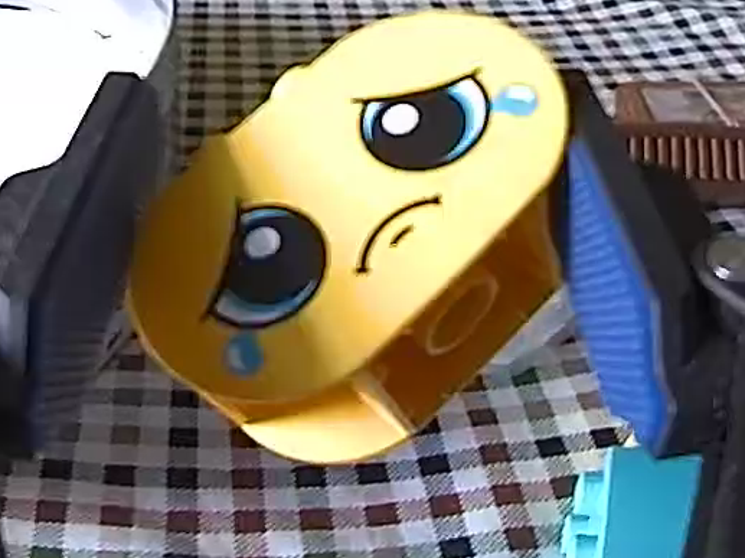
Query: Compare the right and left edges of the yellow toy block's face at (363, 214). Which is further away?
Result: left
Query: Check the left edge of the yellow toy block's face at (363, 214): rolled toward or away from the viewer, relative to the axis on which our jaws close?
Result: away
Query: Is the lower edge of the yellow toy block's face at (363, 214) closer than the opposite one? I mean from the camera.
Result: yes
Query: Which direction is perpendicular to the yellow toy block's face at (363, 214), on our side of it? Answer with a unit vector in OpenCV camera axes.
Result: x=-0.21, y=-0.41, z=-0.89
